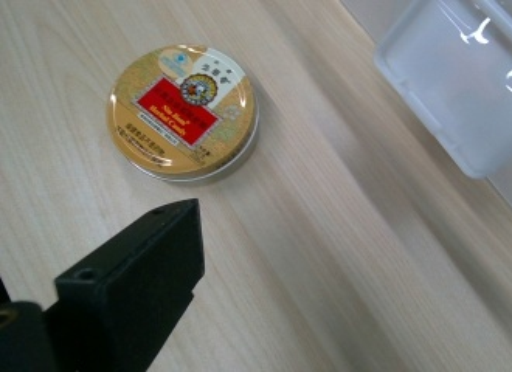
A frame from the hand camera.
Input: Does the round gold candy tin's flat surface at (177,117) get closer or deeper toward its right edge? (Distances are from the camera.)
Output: Closer
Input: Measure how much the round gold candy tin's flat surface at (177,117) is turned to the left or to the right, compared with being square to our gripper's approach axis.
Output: 4 deg right
